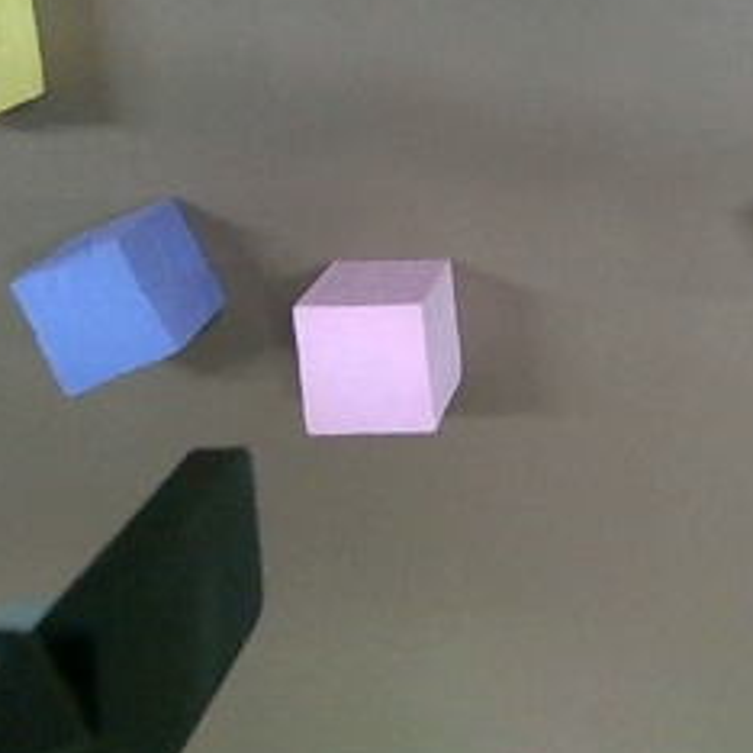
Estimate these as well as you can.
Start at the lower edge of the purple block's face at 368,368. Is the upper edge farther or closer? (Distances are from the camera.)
Closer.
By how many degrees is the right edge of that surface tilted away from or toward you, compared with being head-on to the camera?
Toward me by 19°.
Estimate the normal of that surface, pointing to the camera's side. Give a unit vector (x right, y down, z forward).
x=-0.29, y=0.42, z=-0.86
